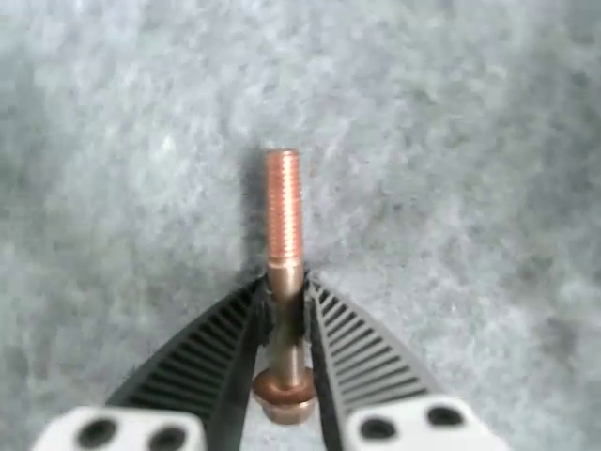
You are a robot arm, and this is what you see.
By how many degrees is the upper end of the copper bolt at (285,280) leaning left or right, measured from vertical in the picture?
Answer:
1 degree left
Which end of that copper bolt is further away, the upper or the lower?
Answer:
The lower end
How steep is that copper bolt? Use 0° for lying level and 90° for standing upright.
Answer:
2 degrees
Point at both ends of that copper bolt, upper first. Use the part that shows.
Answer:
(284,149) and (287,423)
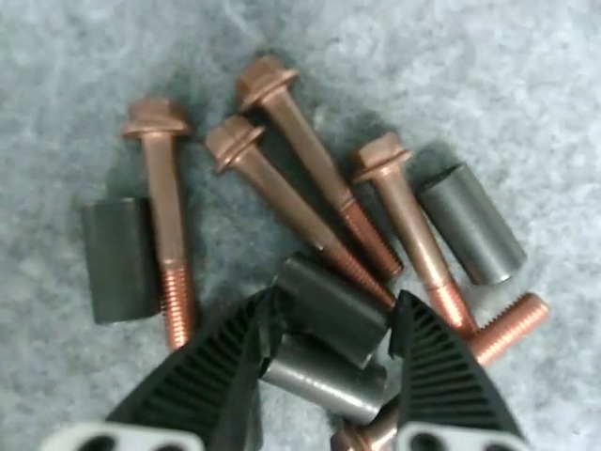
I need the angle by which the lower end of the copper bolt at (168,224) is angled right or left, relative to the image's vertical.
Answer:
6 degrees right
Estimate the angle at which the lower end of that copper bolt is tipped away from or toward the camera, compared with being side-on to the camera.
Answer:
2 degrees away from the camera
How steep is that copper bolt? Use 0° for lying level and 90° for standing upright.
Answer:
0 degrees
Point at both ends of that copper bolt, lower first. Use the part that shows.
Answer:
(181,347) and (154,98)
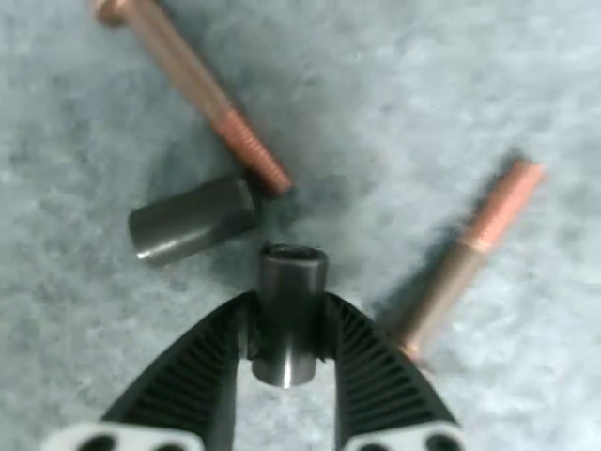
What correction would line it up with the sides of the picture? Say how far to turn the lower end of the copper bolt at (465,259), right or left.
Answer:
Turn it 35 degrees right
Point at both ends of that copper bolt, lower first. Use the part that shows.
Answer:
(402,350) and (534,162)
